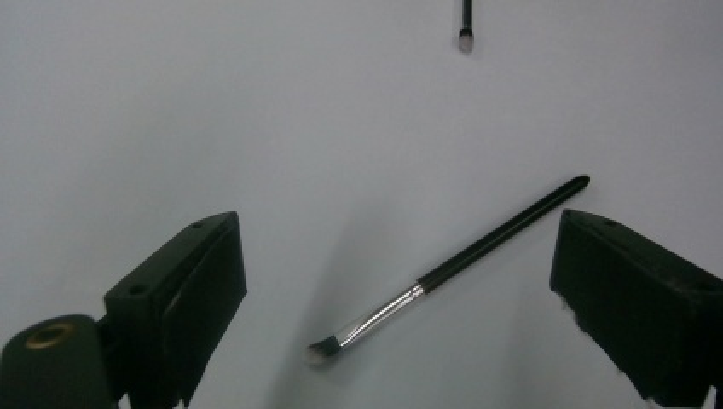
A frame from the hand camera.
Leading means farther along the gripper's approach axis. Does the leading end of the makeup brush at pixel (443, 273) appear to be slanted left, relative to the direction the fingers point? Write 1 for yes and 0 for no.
0
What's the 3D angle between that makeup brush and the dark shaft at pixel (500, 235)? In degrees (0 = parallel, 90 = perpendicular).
2°
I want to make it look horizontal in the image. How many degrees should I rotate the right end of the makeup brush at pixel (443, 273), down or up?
turn it down by 33°
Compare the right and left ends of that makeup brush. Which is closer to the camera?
left
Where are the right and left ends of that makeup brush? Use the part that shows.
(588, 176) and (307, 362)
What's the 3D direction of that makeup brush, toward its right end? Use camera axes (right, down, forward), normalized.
(0.85, -0.49, 0.20)
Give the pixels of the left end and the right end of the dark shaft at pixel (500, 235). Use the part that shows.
(422, 287) and (587, 176)
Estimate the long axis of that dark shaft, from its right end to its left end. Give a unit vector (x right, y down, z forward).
(-0.84, 0.48, -0.24)
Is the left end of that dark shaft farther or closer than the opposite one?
closer
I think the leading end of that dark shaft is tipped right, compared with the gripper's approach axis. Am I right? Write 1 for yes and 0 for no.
1
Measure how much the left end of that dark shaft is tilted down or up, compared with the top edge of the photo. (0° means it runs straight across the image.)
down by 34°
